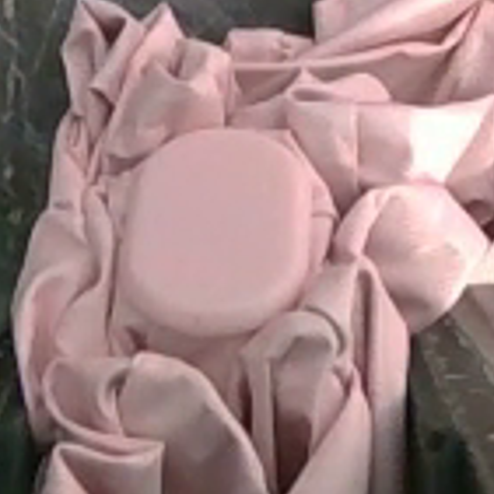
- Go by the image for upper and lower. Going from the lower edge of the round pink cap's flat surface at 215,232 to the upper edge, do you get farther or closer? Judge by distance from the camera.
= Farther
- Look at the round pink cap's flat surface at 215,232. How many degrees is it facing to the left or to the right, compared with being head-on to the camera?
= Left by 1°
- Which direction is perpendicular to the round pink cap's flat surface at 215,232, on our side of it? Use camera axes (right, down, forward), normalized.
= [0.01, -0.45, -0.89]
